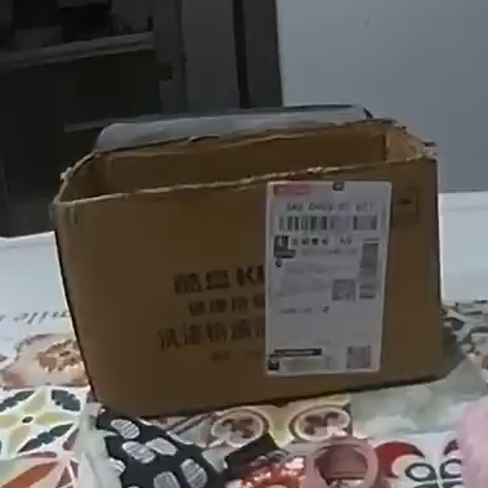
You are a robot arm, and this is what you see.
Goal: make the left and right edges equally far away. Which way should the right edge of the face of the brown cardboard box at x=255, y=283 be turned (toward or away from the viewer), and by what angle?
Turn it 3 degrees toward the viewer.

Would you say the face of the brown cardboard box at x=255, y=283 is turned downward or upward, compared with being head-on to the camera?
Down.

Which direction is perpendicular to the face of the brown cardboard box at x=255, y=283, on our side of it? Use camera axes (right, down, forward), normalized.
(0.03, 0.33, -0.94)

